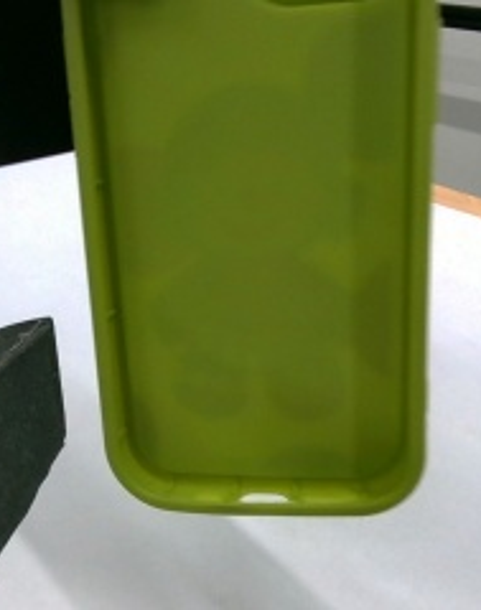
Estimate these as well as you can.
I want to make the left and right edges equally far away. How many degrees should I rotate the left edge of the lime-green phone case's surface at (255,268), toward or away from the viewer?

Turn it toward the viewer by 7°

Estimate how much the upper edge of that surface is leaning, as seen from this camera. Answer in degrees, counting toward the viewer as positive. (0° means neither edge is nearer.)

9

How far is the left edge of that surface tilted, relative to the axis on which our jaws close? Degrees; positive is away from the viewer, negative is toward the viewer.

7

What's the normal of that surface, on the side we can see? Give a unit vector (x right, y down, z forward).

x=-0.15, y=0.23, z=-0.96

